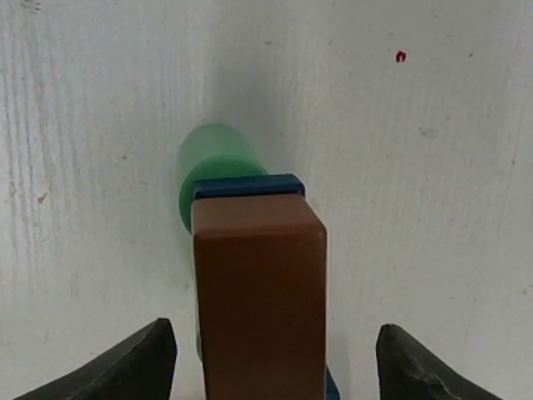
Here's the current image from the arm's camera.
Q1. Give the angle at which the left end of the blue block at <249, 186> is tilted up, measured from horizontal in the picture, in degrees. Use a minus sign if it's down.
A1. -3

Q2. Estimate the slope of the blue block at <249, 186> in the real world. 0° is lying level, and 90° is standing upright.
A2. 1 degree

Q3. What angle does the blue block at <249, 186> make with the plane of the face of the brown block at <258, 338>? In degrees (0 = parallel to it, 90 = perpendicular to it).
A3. 0 degrees

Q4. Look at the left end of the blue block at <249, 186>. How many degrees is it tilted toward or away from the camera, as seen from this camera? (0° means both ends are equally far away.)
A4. 7 degrees toward

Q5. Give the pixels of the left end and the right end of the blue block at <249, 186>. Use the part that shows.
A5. <193, 189> and <304, 182>

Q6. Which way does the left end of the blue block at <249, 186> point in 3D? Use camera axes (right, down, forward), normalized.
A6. (-0.99, 0.07, -0.14)

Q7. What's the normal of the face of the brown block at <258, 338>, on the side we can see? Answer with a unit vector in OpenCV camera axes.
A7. (0.16, 0.26, -0.95)

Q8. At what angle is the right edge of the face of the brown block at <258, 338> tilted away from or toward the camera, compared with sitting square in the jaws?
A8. 12 degrees away

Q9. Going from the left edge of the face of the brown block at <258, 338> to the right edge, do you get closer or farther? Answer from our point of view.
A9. farther

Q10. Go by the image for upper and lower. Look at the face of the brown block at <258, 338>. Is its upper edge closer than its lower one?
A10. yes

